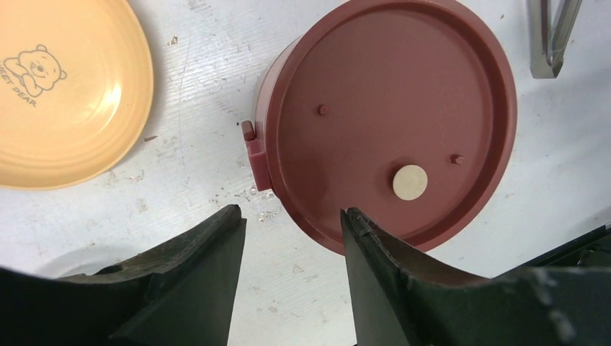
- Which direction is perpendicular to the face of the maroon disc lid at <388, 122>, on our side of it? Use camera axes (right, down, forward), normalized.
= (0.20, 0.26, -0.94)
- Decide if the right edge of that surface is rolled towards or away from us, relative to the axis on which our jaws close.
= Away.
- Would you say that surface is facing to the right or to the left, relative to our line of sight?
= Right.
